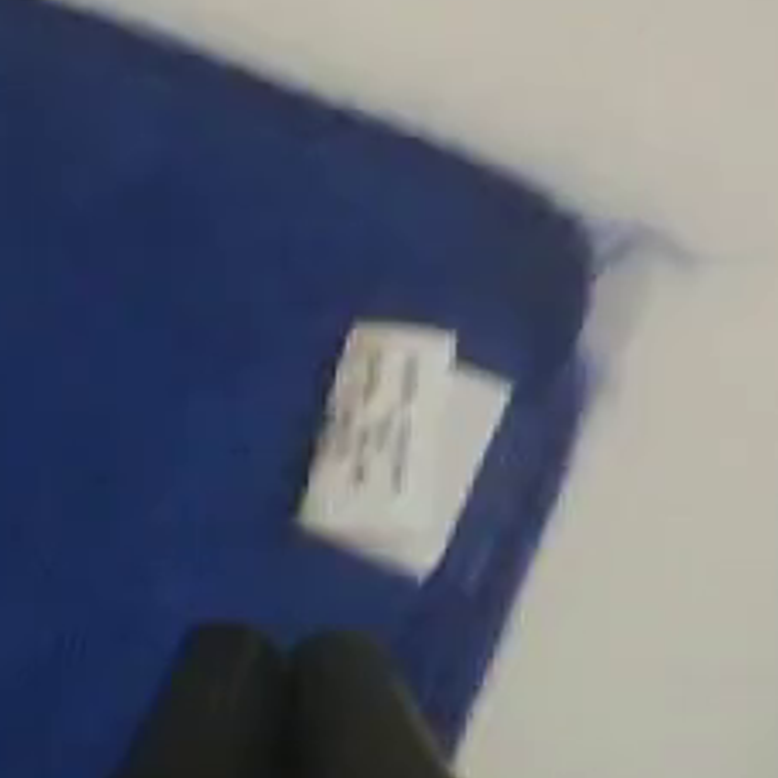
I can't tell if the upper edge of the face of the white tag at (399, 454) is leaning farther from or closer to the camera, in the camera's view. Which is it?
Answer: farther
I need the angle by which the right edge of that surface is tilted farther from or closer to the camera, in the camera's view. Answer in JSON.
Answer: {"direction": "farther", "degrees": 2}
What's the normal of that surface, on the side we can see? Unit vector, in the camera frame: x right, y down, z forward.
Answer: x=0.03, y=-0.20, z=-0.98
